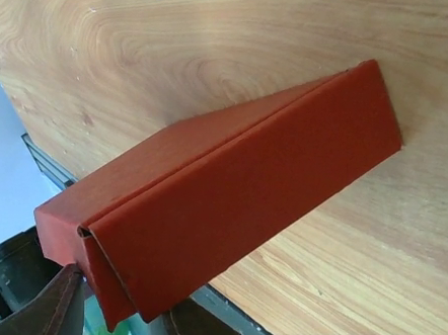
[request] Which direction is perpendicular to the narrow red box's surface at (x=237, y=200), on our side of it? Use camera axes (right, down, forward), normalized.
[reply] (0.41, 0.07, -0.91)
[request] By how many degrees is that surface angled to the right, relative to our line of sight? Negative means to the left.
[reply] 26
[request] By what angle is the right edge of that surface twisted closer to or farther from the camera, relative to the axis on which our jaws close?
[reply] Farther by 11 degrees
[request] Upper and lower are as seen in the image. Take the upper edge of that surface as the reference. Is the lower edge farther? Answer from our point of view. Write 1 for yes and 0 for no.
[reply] 1
